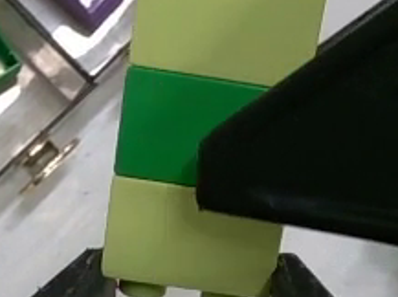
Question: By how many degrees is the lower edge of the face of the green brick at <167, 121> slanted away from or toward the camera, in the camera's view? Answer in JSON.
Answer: {"direction": "away", "degrees": 9}

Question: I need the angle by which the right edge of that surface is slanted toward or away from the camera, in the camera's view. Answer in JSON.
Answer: {"direction": "toward", "degrees": 4}

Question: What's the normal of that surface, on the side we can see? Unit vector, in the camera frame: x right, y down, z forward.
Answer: (-0.03, 0.20, -0.98)

